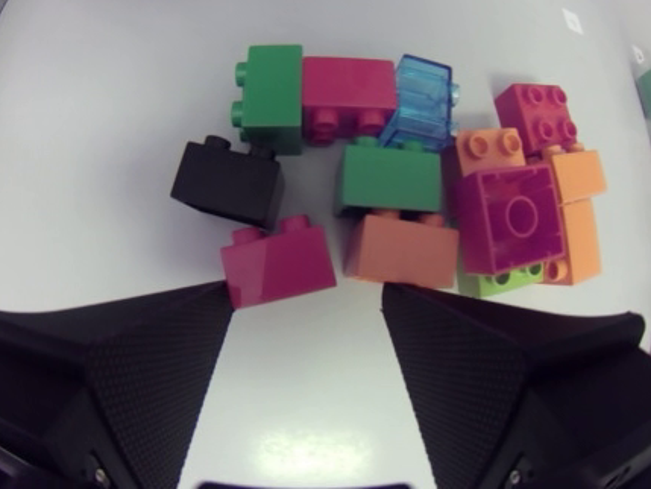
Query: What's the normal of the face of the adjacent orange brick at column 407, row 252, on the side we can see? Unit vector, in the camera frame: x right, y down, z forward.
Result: x=0.07, y=-0.01, z=-1.00
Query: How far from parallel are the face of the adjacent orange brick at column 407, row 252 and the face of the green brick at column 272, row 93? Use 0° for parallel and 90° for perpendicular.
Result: 2°
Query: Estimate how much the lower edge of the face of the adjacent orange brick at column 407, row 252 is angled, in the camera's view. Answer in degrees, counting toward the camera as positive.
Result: 0
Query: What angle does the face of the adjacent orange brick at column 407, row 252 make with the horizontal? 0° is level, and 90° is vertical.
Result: 1°
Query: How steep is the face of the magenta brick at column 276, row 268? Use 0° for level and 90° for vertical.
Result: 2°
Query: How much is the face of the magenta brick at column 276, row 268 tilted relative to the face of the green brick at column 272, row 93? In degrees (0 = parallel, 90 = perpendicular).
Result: 1°
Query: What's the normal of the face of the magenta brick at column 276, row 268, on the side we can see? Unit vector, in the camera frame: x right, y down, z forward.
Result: x=0.04, y=-0.01, z=-1.00
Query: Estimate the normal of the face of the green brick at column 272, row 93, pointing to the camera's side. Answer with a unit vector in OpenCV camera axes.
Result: x=0.04, y=-0.03, z=-1.00
